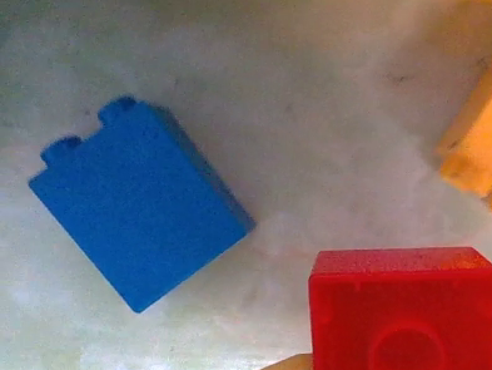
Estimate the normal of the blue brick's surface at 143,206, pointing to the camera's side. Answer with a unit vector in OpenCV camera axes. (-0.20, 0.06, -0.98)
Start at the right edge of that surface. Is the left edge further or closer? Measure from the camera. further
